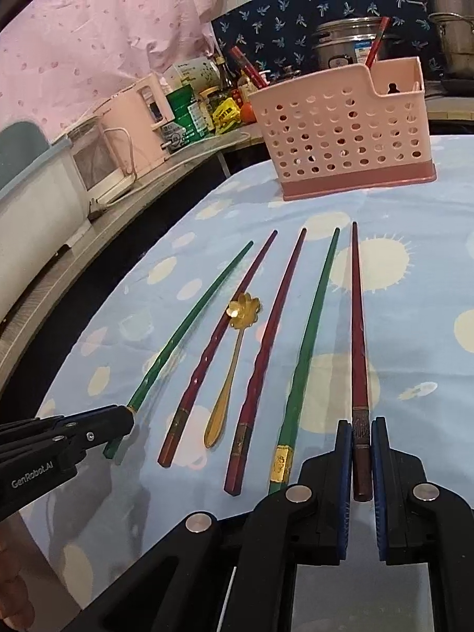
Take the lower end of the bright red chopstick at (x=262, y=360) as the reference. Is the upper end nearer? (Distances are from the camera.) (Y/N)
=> N
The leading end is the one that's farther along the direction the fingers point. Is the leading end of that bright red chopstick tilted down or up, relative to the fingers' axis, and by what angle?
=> 37° up
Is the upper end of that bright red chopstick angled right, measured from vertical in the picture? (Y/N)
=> Y
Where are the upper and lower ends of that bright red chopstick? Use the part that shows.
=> (x=305, y=228) and (x=231, y=494)
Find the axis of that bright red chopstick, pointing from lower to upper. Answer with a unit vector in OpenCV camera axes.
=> x=0.29, y=-0.72, z=0.63
